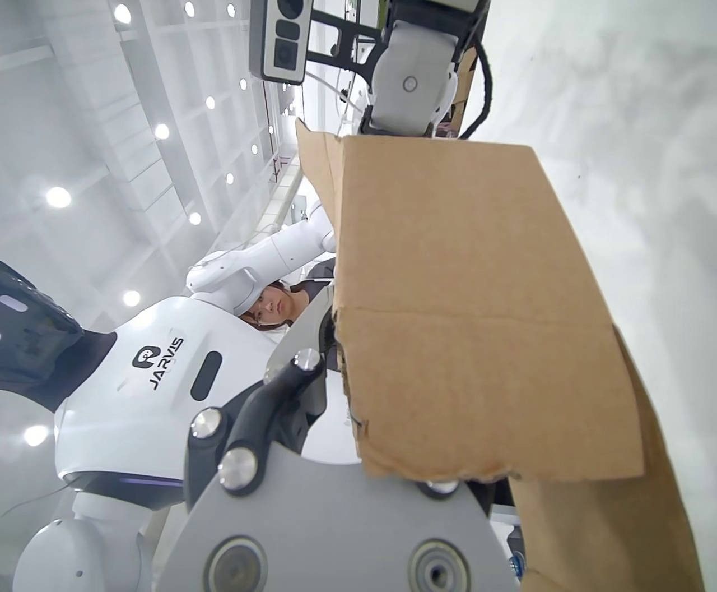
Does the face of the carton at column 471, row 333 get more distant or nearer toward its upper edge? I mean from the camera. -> More distant
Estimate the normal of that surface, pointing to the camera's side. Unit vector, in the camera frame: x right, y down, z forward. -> [0.06, -0.44, -0.89]
